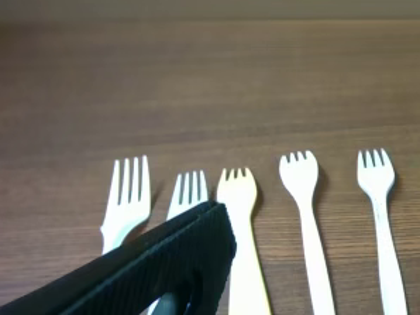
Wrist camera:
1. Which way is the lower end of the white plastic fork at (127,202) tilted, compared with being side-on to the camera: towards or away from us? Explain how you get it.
Ends: lower (111,253); upper (141,155)
Axis, upper to lower (right, down, forward): [-0.02, 0.57, -0.82]
Result: towards us
